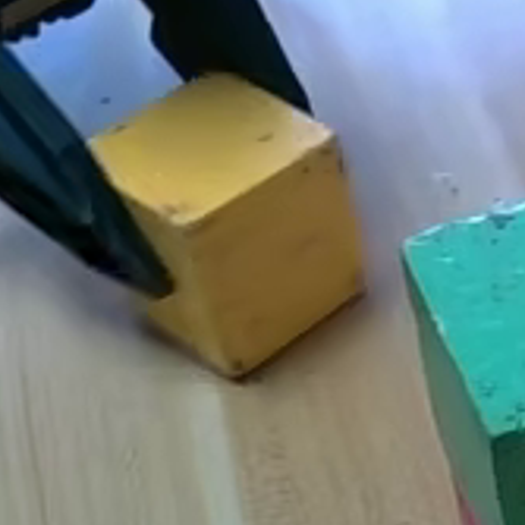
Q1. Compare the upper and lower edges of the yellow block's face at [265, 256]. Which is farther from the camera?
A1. the lower edge

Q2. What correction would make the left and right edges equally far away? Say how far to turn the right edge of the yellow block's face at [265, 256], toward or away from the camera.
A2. turn it toward the camera by 39 deg

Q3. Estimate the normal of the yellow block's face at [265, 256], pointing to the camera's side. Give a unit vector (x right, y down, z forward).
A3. [0.59, 0.35, -0.72]

